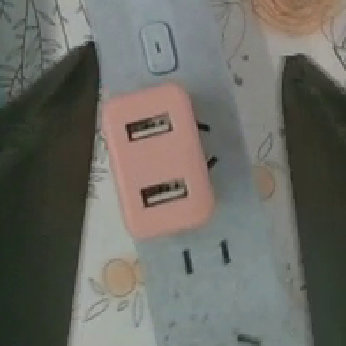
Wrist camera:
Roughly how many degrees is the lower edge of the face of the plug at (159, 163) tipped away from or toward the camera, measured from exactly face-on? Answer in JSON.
{"direction": "away", "degrees": 2}
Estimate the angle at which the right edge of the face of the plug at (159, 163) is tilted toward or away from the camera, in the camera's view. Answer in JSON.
{"direction": "toward", "degrees": 2}
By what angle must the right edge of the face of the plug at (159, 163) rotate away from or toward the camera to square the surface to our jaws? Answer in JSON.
{"turn": "toward", "degrees": 1}
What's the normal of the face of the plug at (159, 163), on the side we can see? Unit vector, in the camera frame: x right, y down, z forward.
x=-0.02, y=0.04, z=-1.00
